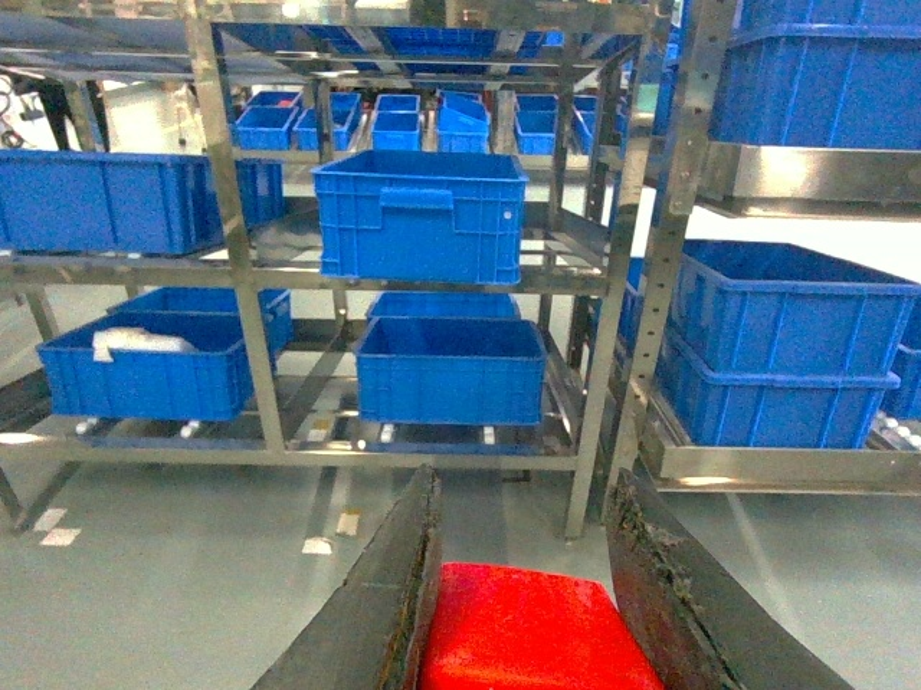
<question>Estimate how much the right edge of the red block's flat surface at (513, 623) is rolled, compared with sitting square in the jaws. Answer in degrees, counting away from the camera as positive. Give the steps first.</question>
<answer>Normal (right, down, forward): (0.02, -0.97, -0.23)
Line between the fingertips: (1.00, 0.01, -0.02)
Result: 0</answer>
